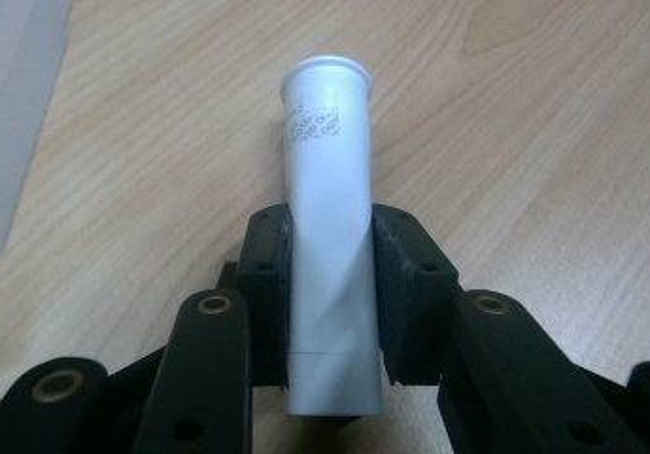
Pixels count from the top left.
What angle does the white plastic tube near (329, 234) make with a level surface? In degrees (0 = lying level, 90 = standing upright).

8 degrees

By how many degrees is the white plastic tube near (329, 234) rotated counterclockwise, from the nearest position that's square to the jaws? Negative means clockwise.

1

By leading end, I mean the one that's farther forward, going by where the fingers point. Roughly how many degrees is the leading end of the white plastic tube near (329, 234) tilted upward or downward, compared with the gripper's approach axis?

upward by 56 degrees

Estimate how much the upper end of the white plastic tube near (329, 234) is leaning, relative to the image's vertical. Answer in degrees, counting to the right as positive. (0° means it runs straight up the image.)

-3

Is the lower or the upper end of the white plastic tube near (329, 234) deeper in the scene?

the upper end

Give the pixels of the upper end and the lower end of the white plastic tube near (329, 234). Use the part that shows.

(320, 57) and (337, 415)

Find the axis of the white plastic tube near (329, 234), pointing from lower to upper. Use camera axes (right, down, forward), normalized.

(-0.04, -0.96, 0.28)

